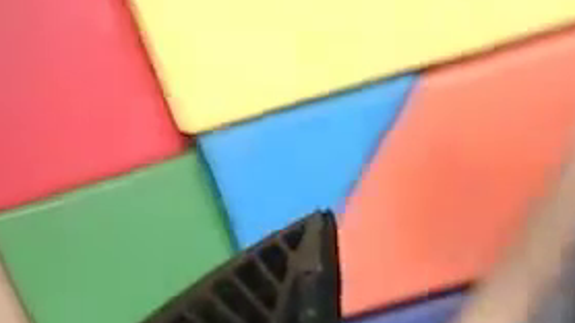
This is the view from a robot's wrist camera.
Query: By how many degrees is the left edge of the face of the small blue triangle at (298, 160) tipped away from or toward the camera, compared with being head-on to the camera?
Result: away by 6 deg
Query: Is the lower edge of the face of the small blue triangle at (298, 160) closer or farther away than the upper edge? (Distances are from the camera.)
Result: farther away
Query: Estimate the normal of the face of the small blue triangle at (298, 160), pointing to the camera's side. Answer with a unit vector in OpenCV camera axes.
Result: [-0.10, 0.35, -0.93]
